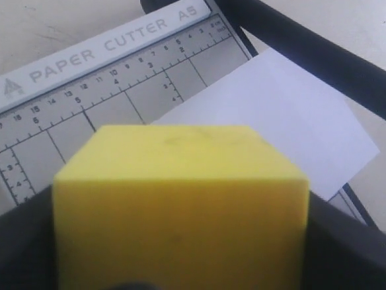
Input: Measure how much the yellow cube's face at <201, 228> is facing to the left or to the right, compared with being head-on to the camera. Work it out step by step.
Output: Normal (right, down, forward): [0.09, 0.20, -0.98]
Result: right by 7 degrees
